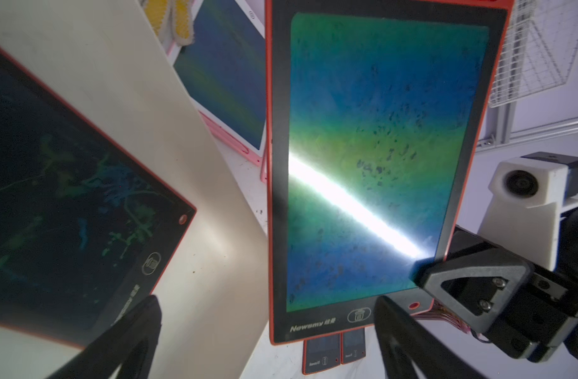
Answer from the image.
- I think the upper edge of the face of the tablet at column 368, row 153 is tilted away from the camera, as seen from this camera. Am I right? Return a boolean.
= False
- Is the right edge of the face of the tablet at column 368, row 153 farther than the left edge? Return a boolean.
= True
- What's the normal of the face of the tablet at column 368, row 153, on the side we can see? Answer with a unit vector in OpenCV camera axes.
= x=0.28, y=0.32, z=-0.91
